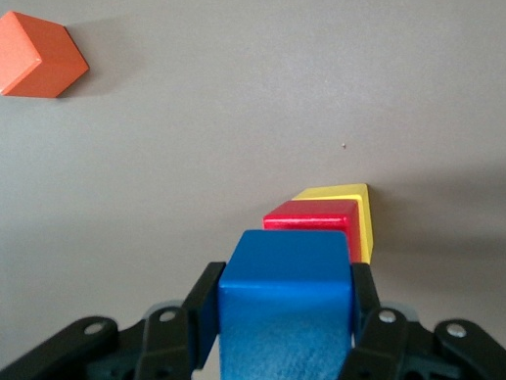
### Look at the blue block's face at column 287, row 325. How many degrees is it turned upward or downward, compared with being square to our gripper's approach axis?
Down by 1 deg

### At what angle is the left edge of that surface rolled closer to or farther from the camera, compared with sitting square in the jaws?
Farther by 2 deg

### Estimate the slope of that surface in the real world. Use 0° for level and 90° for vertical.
11 deg

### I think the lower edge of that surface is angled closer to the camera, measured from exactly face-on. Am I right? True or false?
False

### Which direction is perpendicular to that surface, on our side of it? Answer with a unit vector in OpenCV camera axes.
x=-0.18, y=0.24, z=-0.95

